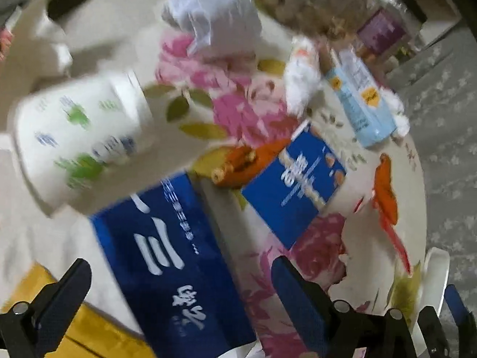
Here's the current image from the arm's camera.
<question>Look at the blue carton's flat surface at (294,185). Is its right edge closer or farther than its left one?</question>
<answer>Farther.</answer>
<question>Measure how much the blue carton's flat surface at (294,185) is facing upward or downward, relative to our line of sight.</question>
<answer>Up by 11 degrees.</answer>
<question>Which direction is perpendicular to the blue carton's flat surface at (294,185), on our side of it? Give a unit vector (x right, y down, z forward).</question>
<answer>(0.35, -0.19, -0.92)</answer>
